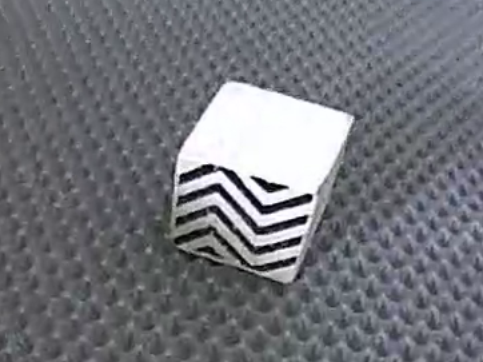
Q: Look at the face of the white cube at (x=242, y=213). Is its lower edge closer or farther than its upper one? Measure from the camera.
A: Farther
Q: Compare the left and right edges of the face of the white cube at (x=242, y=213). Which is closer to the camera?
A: Right
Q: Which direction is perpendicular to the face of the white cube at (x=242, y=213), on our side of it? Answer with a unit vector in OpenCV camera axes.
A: x=-0.27, y=0.60, z=-0.75
